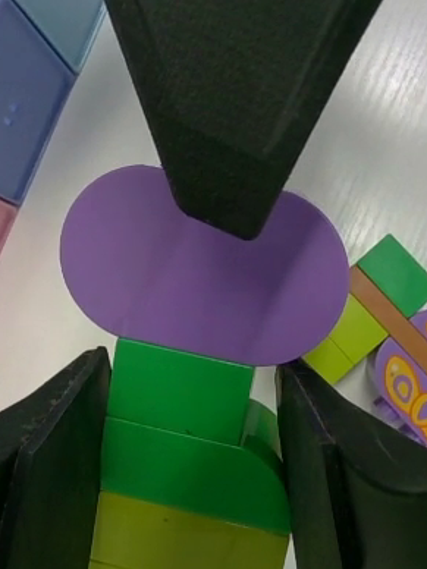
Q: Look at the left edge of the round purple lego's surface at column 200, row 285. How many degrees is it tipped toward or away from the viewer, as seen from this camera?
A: 9 deg away
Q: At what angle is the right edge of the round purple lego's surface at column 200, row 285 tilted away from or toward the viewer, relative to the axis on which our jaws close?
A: 8 deg toward
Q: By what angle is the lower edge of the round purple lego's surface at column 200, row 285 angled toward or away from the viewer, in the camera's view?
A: 8 deg away
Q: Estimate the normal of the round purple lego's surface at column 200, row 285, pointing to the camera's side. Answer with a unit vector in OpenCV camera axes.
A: (-0.14, 0.14, -0.98)
